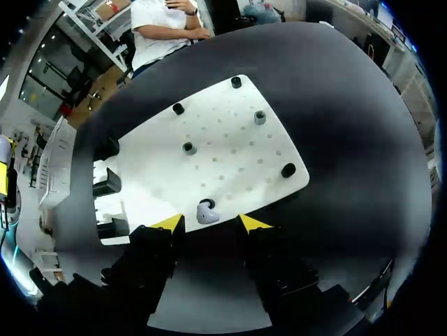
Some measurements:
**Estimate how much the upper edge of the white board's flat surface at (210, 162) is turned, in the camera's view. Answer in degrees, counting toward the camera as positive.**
-17

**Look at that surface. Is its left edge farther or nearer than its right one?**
farther

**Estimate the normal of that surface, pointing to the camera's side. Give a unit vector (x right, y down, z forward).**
[-0.20, -0.25, -0.95]

